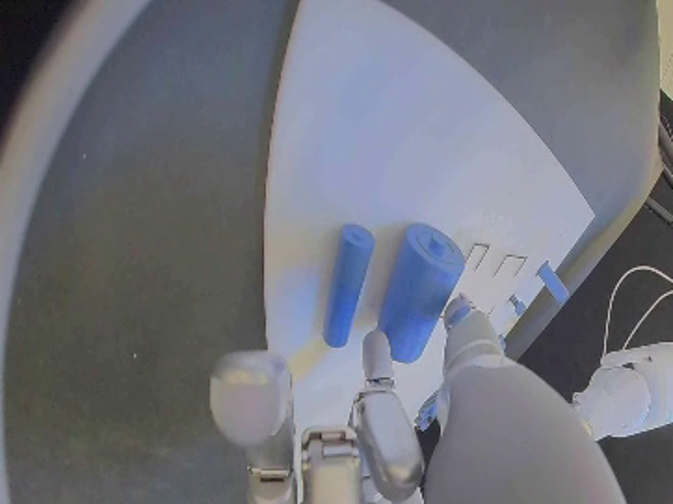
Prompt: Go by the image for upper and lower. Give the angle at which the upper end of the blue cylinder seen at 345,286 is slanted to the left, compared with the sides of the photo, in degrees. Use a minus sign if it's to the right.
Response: -13

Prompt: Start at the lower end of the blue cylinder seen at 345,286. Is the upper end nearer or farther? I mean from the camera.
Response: nearer

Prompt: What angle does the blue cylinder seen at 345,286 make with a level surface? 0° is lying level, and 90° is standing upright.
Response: 0°

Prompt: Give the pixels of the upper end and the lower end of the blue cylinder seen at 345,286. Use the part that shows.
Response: 361,226 and 333,347

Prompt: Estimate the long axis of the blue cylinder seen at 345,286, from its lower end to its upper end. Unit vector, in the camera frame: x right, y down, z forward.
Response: (0.21, -0.84, -0.51)

